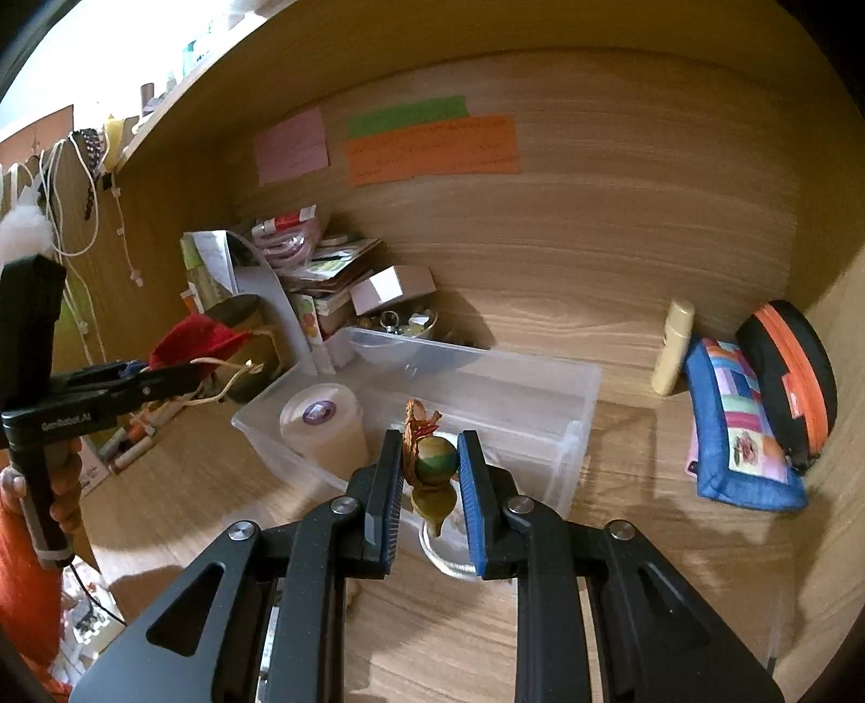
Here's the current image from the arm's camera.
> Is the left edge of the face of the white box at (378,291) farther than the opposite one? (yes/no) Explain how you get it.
Normal (right, down, forward): [-0.50, 0.25, -0.83]
Result: yes
